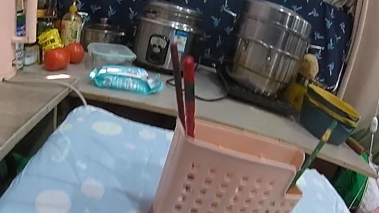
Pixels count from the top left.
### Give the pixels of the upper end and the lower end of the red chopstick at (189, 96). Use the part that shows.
(188, 56) and (190, 137)

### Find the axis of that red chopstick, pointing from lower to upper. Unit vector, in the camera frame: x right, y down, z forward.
x=-0.01, y=-0.83, z=-0.55

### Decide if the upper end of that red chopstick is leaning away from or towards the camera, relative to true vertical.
towards

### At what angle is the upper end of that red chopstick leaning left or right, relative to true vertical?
16 degrees left

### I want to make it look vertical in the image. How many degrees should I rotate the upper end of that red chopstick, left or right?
turn it 2 degrees right

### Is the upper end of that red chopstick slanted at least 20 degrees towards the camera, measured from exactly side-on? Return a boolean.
true

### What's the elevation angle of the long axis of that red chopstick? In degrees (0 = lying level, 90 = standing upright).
69 degrees

